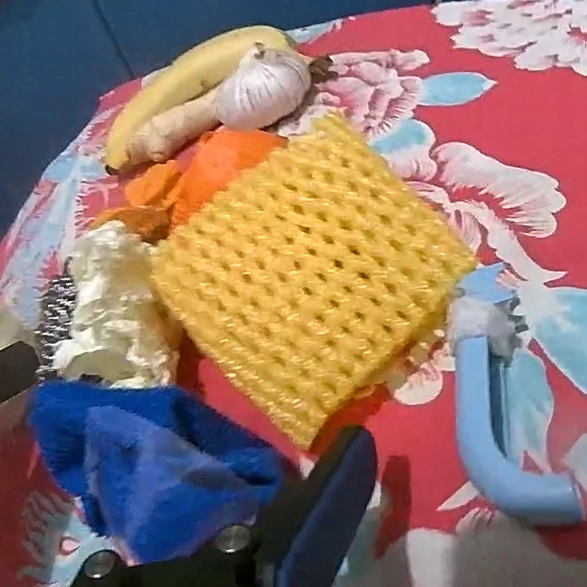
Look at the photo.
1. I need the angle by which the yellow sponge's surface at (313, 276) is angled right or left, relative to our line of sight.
10° left
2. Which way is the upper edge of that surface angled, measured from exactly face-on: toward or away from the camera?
away
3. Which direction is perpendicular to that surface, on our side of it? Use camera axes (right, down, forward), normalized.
(-0.20, -0.32, -0.92)
